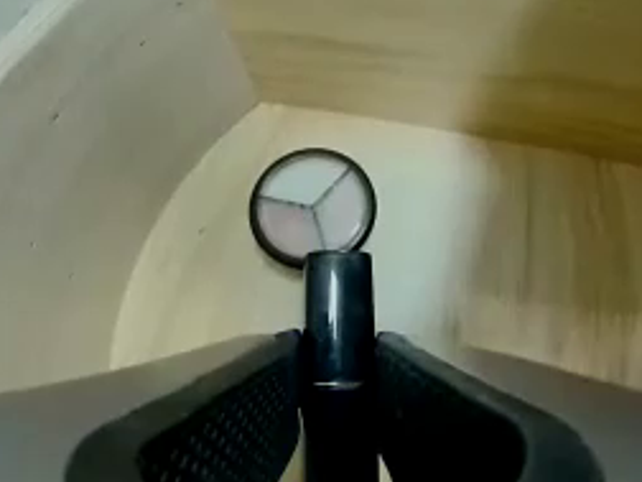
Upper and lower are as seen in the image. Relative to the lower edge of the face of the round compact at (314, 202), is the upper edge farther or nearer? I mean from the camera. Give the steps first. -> Normal (right, down, forward): [-0.14, -0.18, -0.97]
Result: farther
